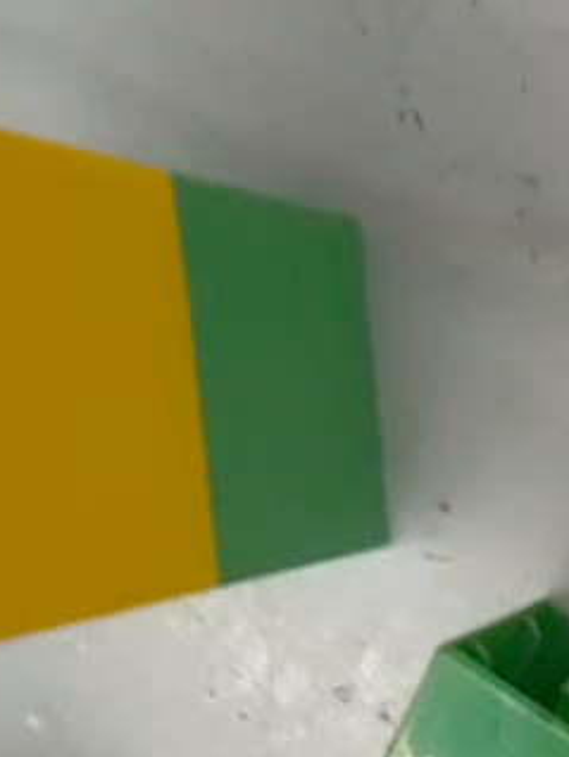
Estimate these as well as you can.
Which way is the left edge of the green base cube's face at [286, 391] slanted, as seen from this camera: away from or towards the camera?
Towards
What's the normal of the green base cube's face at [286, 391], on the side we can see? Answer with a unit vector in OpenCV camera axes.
x=0.91, y=-0.07, z=-0.42
